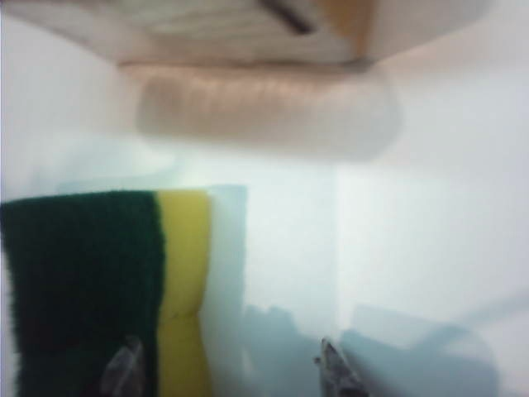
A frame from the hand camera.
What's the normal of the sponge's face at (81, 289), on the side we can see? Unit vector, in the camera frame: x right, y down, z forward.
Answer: [-0.38, 0.07, -0.92]
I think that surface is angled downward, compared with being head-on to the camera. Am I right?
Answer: Yes
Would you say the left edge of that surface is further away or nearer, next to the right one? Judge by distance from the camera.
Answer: Further away
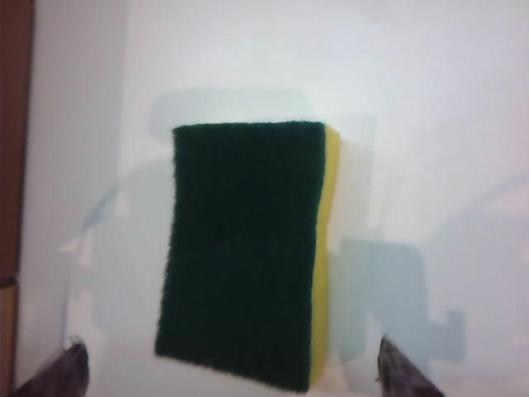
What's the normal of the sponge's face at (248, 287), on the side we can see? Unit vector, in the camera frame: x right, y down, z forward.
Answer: [-0.38, -0.09, -0.92]
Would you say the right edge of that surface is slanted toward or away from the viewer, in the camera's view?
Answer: Toward
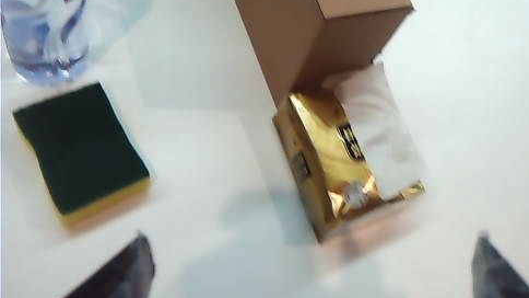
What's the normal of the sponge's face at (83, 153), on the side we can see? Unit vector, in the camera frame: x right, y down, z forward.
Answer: [0.22, -0.38, -0.90]
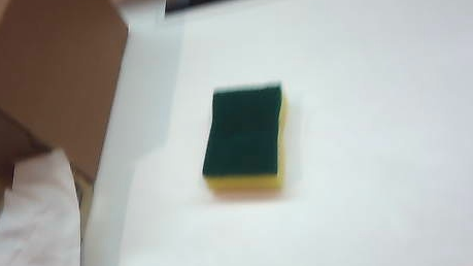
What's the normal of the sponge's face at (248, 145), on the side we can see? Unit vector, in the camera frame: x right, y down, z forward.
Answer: [-0.26, -0.57, -0.78]
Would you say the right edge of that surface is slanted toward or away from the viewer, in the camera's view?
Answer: Toward
